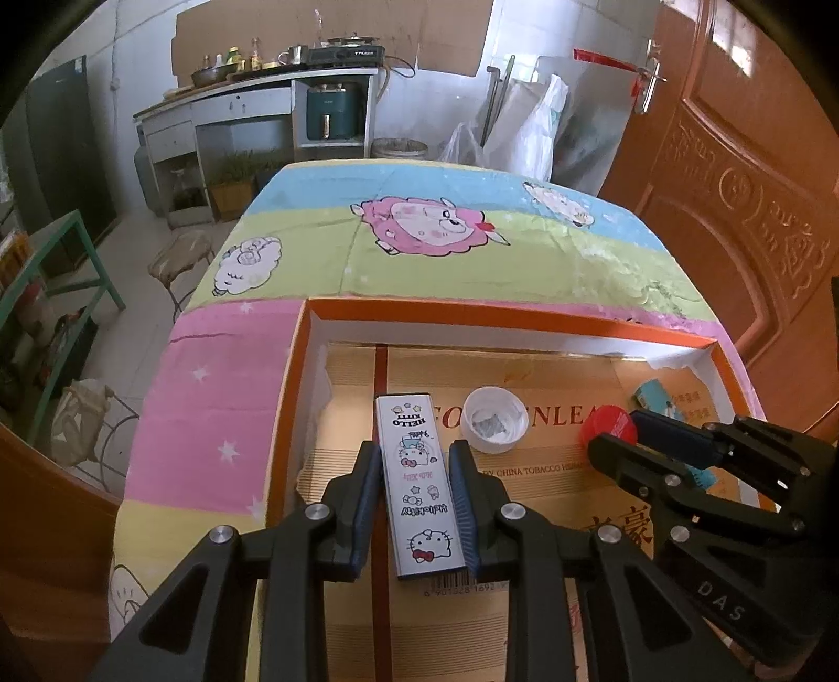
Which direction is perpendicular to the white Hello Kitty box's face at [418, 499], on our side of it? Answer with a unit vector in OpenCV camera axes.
[0.06, -0.68, -0.73]
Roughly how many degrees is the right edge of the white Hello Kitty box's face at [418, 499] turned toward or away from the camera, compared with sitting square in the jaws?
Away by 2°
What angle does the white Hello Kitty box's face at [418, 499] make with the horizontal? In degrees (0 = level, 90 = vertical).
3°
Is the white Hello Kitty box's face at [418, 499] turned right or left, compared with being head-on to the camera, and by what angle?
Right by 3°
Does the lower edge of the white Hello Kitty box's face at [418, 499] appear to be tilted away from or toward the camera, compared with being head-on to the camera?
Toward
